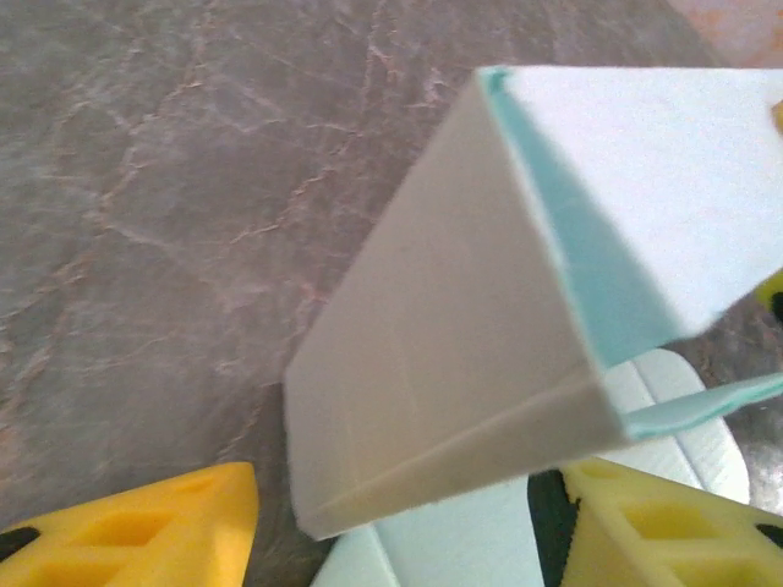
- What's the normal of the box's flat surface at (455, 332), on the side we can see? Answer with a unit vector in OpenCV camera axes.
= x=-0.85, y=0.03, z=-0.53
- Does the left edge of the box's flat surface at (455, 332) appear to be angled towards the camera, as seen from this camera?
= No.
